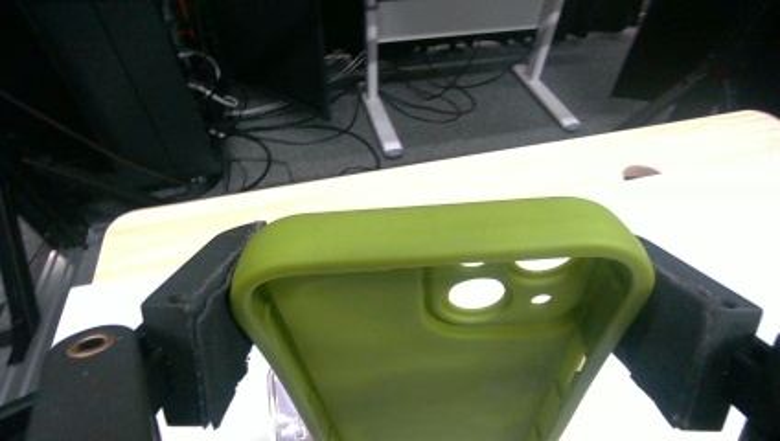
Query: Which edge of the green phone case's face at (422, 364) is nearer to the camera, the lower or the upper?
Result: upper
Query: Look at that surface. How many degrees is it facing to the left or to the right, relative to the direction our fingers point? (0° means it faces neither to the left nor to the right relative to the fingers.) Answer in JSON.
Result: {"direction": "none", "degrees": 0}
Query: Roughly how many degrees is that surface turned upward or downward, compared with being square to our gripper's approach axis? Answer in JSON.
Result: {"direction": "down", "degrees": 21}
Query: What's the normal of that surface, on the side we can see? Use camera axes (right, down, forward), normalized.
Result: (0.01, 0.63, -0.78)
